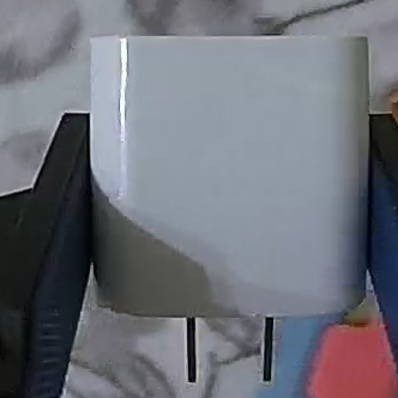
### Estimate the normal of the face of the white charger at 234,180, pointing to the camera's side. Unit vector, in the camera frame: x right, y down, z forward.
x=-0.05, y=0.20, z=-0.98

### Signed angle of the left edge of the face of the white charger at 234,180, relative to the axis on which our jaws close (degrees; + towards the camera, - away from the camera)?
-2

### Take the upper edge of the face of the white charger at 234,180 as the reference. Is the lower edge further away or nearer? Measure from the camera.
Further away

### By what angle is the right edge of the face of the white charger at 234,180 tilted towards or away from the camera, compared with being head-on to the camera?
0°

